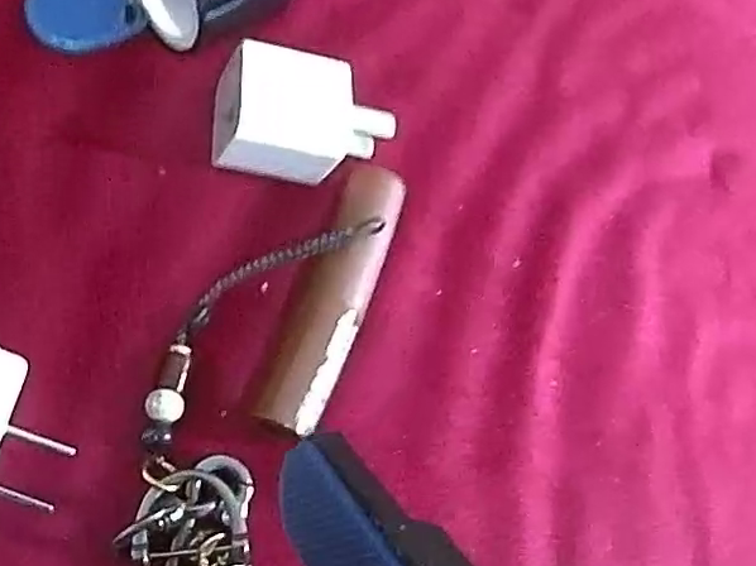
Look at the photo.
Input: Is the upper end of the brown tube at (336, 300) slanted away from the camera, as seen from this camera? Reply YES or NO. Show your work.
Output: Ends: upper (386, 166); lower (277, 430)
Axis, lower to upper (right, down, forward): (0.33, -0.85, 0.41)
Result: YES
